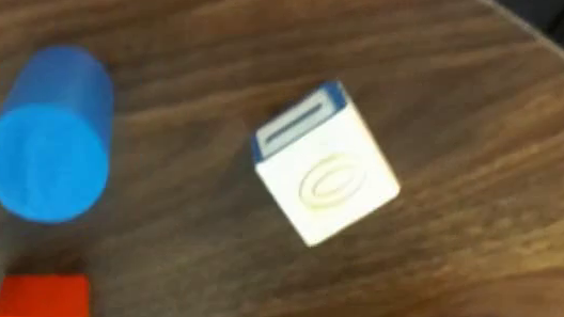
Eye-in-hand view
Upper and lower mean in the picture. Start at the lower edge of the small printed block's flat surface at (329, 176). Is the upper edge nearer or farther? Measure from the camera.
nearer
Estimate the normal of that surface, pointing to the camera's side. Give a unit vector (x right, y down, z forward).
[0.11, 0.33, -0.94]
